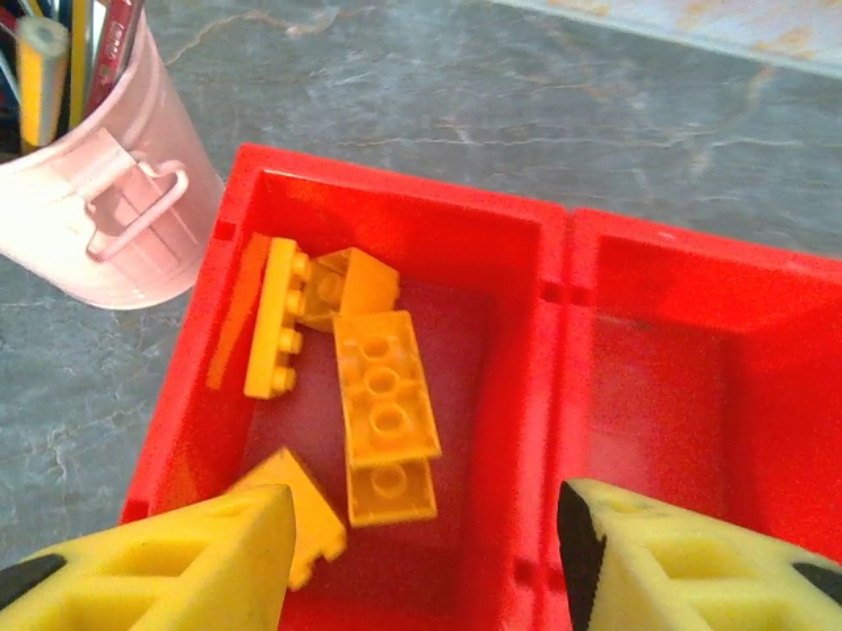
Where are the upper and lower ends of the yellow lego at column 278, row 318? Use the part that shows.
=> column 291, row 239 and column 265, row 398
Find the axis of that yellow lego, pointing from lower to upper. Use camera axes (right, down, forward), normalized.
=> x=0.14, y=-0.99, z=0.10
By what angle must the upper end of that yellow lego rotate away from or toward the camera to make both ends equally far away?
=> turn it toward the camera by 3°
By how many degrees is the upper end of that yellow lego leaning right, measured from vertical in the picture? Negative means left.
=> 9
